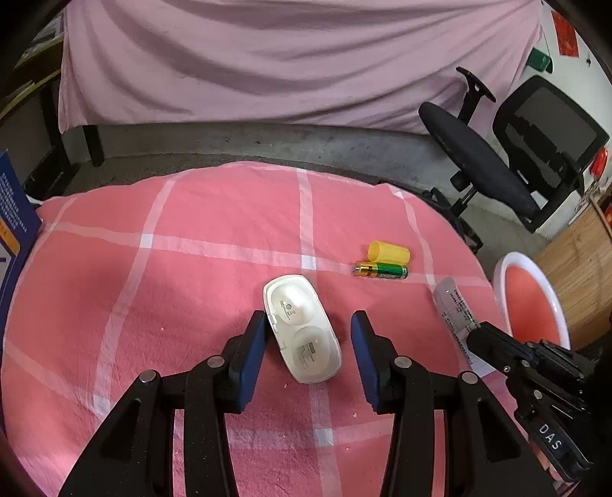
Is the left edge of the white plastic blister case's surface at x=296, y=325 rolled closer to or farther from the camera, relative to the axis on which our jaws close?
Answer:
closer
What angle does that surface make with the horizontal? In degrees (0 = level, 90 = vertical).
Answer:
9 deg
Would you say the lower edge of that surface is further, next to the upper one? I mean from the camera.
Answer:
no
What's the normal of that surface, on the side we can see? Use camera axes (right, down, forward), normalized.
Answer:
[0.16, -0.54, -0.83]
